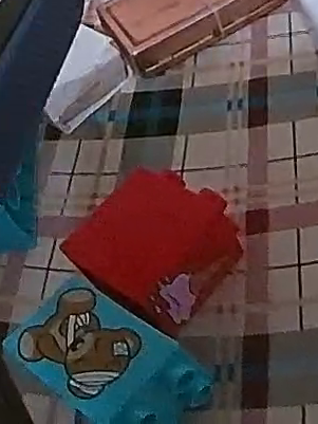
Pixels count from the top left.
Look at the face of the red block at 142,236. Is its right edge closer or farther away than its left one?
closer
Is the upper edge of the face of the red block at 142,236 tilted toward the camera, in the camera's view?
no
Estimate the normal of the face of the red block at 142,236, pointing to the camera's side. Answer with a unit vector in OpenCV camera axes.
(-0.29, -0.52, -0.81)
